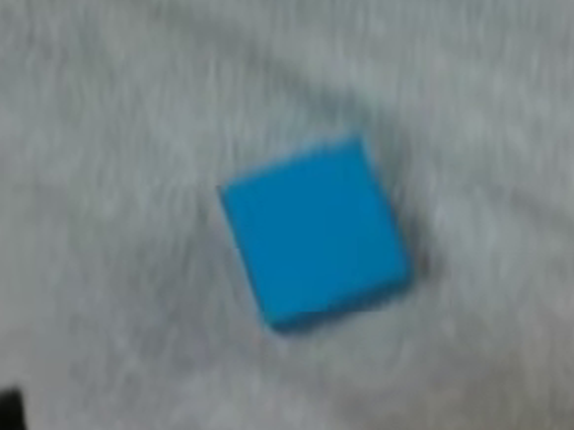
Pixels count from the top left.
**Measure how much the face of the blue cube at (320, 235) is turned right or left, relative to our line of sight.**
left by 5°

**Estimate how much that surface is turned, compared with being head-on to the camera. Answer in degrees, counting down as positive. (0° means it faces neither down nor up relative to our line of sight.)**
-9

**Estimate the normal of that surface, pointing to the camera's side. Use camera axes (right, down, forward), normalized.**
x=-0.12, y=-0.18, z=-0.98

